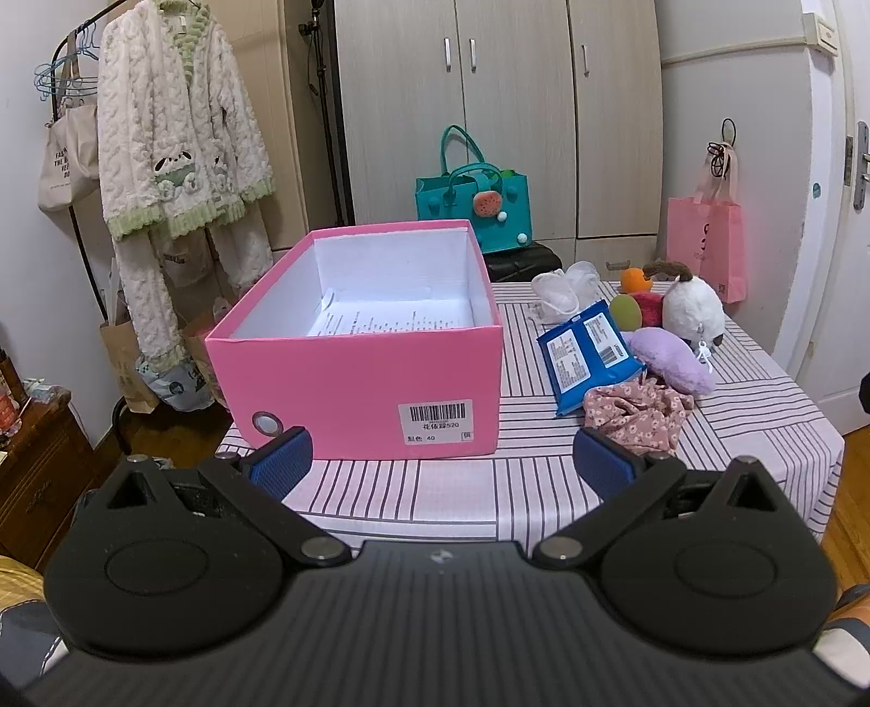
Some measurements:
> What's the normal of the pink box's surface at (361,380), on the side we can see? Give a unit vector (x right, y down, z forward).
x=-0.01, y=0.54, z=-0.84
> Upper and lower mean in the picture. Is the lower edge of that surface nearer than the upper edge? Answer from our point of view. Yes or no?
no
